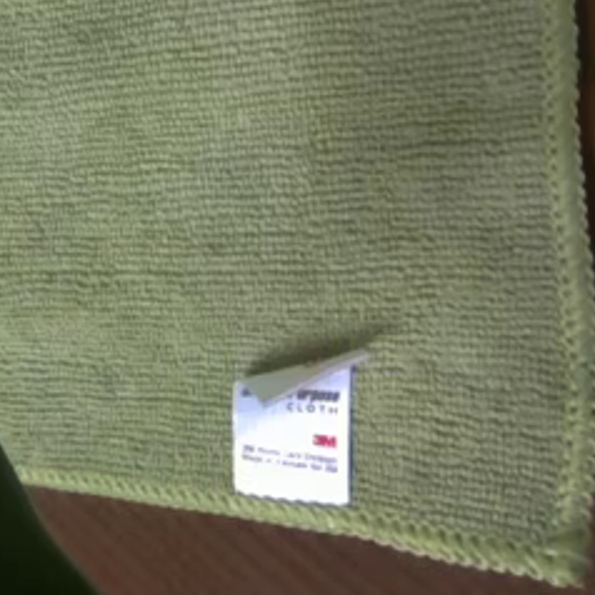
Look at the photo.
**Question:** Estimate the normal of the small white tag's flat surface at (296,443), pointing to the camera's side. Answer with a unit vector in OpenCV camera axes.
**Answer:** x=0.03, y=0.38, z=-0.93

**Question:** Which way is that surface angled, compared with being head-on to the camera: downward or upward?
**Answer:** Down.

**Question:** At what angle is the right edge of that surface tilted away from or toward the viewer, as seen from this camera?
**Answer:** 0°.

